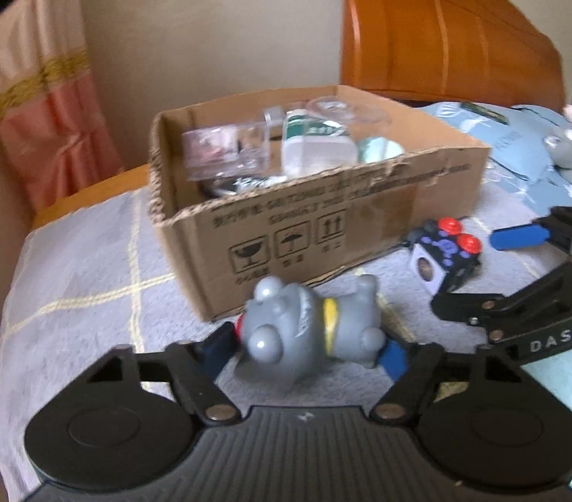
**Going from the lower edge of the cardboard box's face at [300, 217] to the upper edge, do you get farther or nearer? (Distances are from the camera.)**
nearer

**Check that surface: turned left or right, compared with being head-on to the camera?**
right

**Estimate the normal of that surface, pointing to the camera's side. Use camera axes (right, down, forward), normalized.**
(0.42, 0.59, -0.69)

